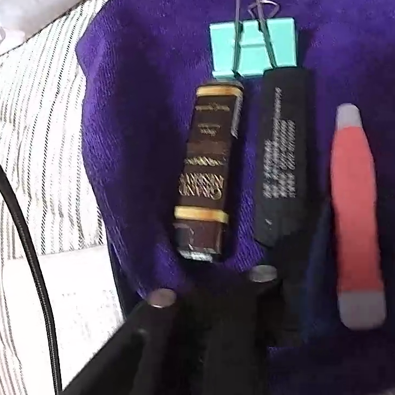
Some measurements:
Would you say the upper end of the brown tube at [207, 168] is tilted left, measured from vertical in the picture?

no

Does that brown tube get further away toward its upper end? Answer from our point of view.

yes

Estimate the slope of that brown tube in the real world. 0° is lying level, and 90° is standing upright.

1 degree

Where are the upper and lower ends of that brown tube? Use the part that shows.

[223, 78] and [198, 260]

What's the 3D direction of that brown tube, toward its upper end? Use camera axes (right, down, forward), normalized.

x=0.14, y=-0.96, z=0.23

